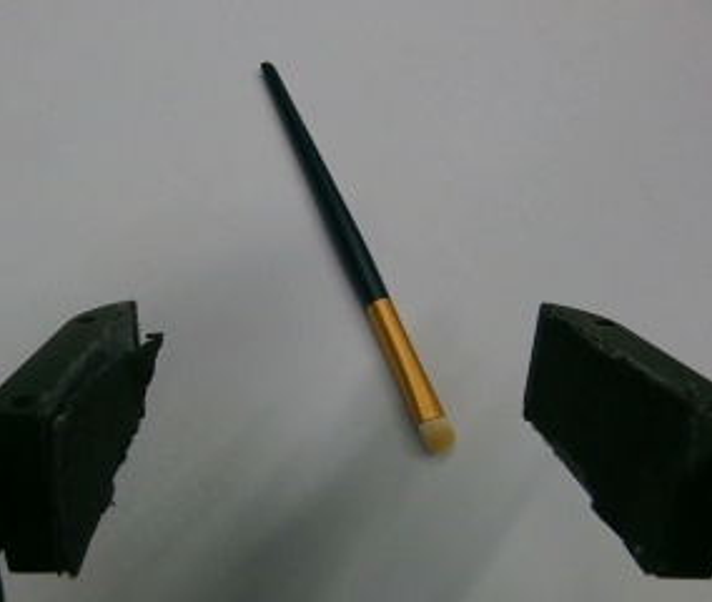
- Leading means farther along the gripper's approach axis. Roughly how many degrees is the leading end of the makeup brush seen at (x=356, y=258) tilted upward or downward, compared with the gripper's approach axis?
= 43° upward
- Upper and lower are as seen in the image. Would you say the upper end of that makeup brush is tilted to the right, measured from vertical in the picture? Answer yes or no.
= no
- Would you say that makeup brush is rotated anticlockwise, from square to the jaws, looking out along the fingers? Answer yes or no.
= yes
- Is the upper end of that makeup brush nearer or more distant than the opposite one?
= more distant
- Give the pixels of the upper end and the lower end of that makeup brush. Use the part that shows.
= (x=265, y=63) and (x=444, y=451)
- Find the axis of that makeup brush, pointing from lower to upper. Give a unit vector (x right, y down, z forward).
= [-0.36, -0.83, 0.43]
